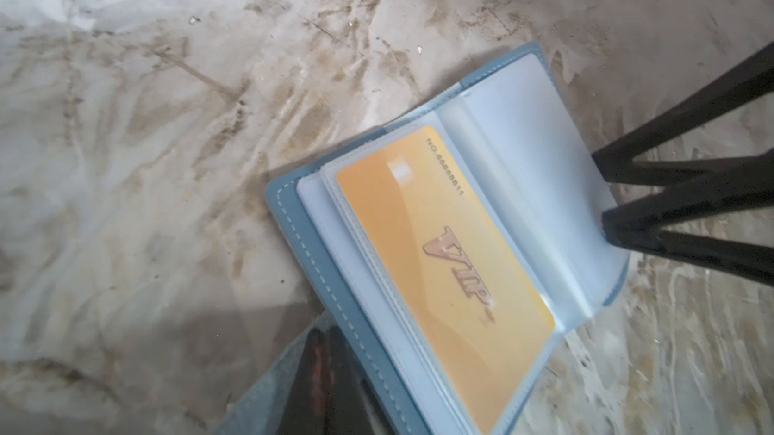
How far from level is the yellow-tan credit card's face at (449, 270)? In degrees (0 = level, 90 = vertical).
6 degrees
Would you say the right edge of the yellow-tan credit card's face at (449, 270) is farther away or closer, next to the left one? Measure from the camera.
Farther away
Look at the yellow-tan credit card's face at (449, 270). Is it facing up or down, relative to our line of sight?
Up
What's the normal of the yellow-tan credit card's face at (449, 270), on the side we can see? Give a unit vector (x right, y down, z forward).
[0.53, -0.26, -0.81]
